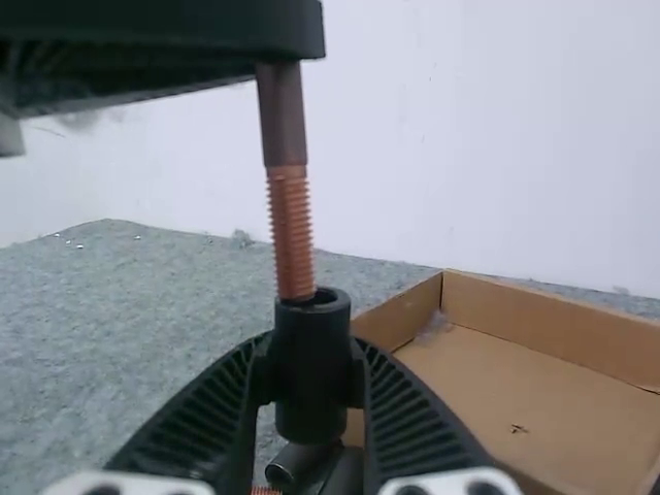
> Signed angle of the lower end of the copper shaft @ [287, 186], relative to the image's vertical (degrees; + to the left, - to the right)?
-5
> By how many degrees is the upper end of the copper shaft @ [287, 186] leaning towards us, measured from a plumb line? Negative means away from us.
-5
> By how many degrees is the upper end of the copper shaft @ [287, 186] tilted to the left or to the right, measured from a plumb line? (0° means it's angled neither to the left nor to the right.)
Left by 2°
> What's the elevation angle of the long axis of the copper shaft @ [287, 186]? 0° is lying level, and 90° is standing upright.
84°
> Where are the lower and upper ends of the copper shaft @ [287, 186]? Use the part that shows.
[298, 301] and [276, 63]
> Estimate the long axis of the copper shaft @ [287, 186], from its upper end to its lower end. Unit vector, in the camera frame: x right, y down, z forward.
(0.07, 0.97, 0.22)
